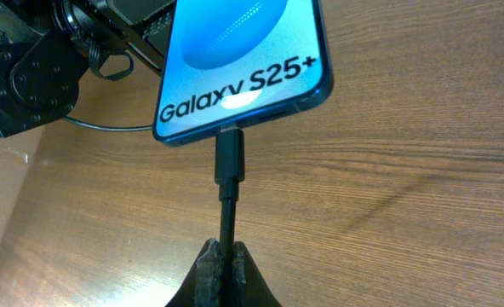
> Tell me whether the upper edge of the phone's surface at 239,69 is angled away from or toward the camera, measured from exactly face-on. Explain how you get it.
Normal (right, down, forward): (-0.45, -0.33, -0.83)
Result: away from the camera
